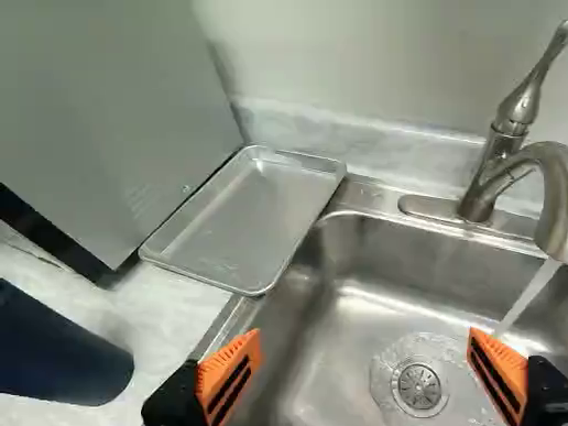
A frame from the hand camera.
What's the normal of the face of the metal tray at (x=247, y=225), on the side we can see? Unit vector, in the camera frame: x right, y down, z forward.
x=-0.19, y=-0.73, z=-0.65
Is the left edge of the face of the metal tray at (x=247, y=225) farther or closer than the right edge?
Farther
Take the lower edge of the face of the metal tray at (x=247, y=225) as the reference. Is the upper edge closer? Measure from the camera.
No
